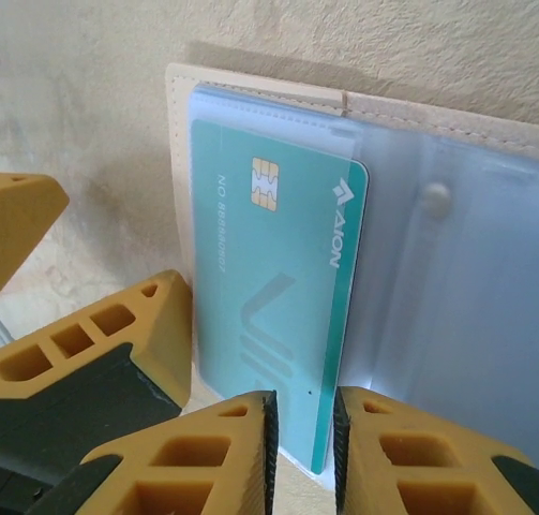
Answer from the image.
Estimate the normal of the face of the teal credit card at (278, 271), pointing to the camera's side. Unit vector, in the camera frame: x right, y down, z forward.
[-0.68, 0.27, -0.68]
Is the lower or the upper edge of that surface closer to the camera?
the upper edge
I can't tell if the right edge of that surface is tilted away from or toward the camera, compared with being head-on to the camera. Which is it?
toward the camera
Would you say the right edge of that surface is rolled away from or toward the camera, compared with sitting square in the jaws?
toward the camera
